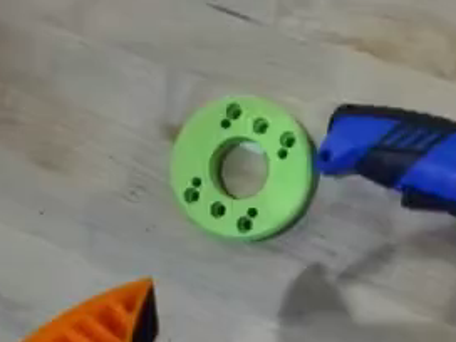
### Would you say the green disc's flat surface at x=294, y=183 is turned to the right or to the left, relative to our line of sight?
Left

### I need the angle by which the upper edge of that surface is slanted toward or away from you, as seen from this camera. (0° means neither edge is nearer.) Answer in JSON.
{"direction": "away", "degrees": 6}

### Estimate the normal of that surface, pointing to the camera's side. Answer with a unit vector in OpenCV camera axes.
(-0.27, -0.12, -0.95)

